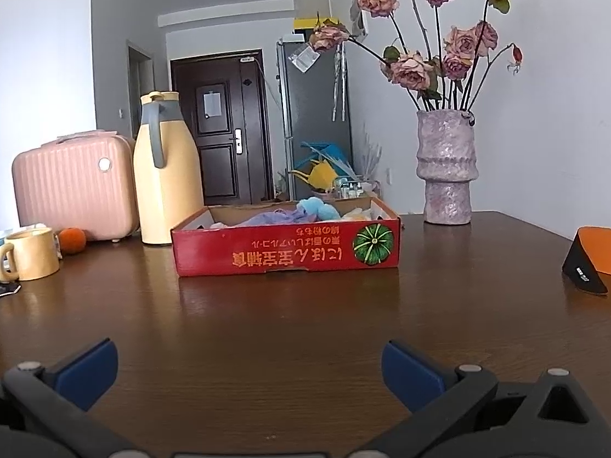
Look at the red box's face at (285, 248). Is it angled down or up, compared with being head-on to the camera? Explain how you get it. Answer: Normal (right, down, forward): [-0.01, 0.28, -0.96]
Result: down
